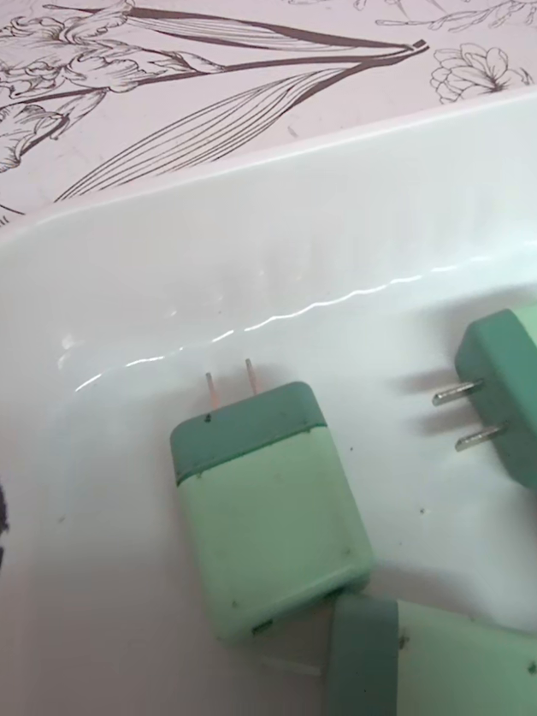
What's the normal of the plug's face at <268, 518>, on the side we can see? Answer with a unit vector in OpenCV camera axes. (-0.07, -0.40, -0.91)
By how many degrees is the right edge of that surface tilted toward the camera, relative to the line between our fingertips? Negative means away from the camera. 2
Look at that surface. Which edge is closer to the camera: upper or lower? The lower edge
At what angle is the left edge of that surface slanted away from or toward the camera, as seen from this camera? 4 deg away from the camera
